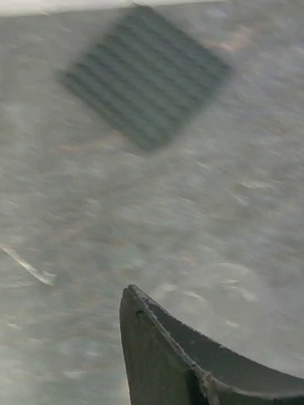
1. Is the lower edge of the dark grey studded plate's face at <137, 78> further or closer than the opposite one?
closer
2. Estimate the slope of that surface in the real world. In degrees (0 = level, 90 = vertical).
2 degrees
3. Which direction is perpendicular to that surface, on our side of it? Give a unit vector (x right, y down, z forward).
(0.03, -0.28, -0.96)
